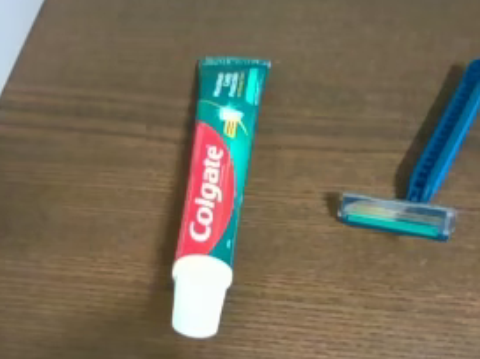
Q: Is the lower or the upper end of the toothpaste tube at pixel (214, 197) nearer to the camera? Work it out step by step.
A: Ends: upper (237, 57); lower (190, 336)
Axis, lower to upper (right, down, forward): [0.11, -0.78, 0.61]
Result: the lower end
